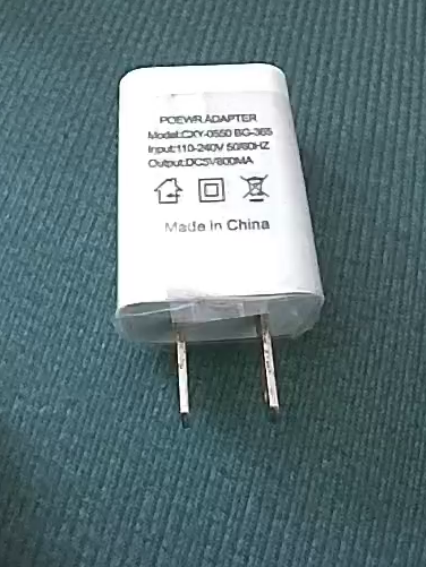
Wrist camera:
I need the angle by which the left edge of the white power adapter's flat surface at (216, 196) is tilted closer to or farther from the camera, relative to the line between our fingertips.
1° closer
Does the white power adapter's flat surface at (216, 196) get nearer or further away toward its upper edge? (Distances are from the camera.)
Further away
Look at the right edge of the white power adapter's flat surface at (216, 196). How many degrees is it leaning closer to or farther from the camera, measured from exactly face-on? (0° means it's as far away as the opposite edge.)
2° farther
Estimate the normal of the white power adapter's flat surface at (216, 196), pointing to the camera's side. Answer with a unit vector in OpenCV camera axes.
x=0.02, y=-0.35, z=-0.94
